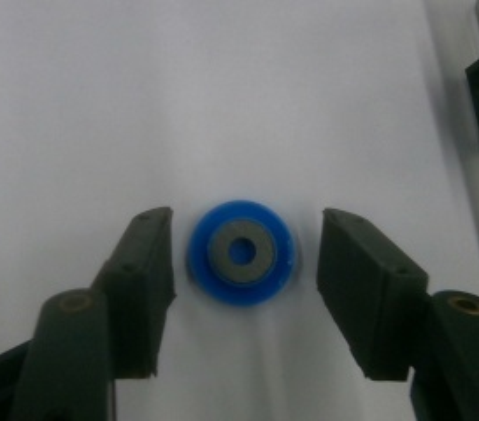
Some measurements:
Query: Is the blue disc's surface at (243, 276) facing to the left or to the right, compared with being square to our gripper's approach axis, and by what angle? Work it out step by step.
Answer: Normal (right, down, forward): x=0.05, y=-0.12, z=-0.99
Fingers: x=-0.07, y=-0.29, z=0.95
Result: to the left by 2°
